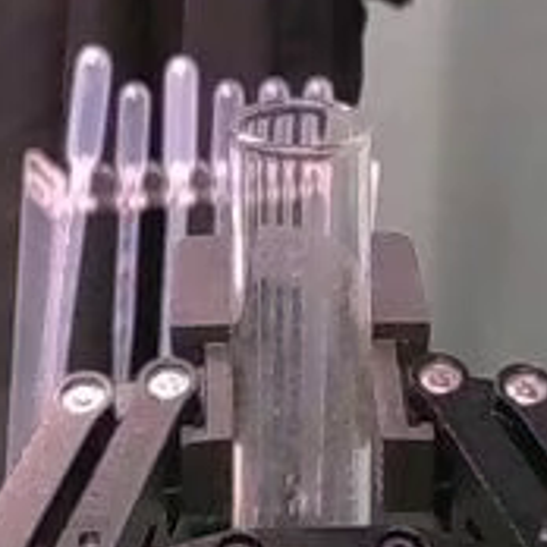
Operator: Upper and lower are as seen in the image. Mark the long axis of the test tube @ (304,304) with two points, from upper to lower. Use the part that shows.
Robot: (302,101) and (307,529)
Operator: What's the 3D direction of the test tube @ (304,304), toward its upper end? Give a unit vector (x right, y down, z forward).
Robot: x=0.00, y=-0.98, z=-0.20
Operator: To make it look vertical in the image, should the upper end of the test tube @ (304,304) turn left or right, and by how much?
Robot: Turn it 1° right
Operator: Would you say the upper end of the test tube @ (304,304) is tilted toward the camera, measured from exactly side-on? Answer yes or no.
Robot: Yes
